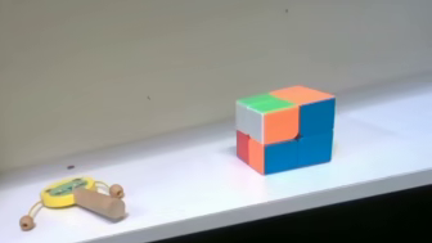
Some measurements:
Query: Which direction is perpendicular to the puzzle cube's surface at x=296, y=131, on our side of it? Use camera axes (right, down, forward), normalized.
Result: x=0.34, y=0.27, z=-0.90
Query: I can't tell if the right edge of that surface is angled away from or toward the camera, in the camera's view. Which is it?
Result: Away.
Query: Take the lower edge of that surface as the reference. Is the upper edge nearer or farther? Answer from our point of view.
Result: Nearer.
